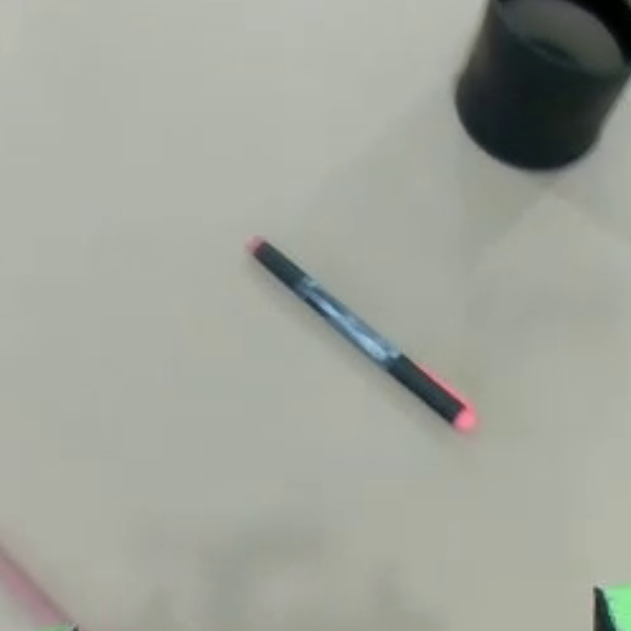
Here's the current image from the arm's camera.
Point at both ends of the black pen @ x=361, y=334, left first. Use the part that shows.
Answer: x=249, y=241 and x=472, y=427
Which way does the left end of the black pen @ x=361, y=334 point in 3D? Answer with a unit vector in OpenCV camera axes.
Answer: x=-0.75, y=-0.63, z=0.18
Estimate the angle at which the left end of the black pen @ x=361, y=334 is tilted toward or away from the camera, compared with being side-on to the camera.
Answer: 8° away.
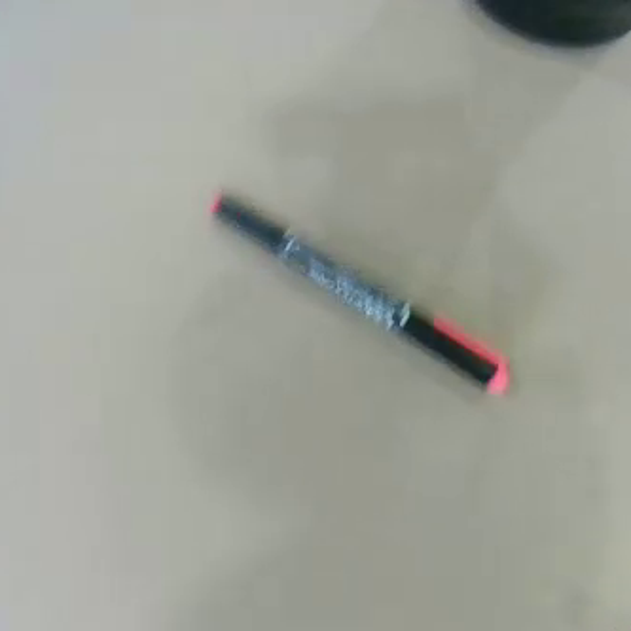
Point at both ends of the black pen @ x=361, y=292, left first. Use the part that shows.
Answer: x=212, y=205 and x=508, y=384
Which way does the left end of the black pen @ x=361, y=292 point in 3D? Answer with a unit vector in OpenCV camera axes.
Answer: x=-0.86, y=-0.51, z=0.03
